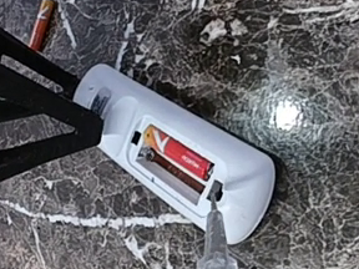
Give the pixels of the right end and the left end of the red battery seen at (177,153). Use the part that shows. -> (211,173) and (144,131)
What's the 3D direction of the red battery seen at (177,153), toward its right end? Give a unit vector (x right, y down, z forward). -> x=0.68, y=0.40, z=-0.61
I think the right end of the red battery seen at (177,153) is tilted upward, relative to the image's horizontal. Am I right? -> no
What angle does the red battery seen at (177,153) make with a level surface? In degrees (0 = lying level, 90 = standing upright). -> 0°
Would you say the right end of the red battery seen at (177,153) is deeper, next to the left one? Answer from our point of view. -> no
